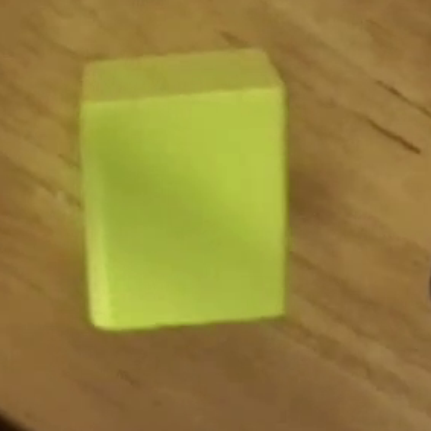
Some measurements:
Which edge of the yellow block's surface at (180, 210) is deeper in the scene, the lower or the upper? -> lower
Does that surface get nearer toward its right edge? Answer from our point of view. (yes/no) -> no
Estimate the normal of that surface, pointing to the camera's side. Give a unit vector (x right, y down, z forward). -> x=0.24, y=0.33, z=-0.91
